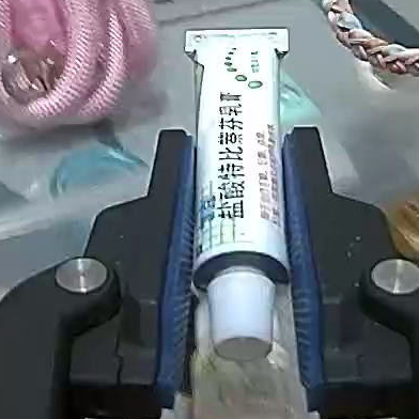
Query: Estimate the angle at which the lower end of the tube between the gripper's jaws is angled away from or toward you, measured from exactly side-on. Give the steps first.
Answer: Ends: lower column 243, row 360; upper column 235, row 29
Axis, upper to lower (right, down, forward): [-0.01, 0.85, -0.53]
Result: Toward by 36°.
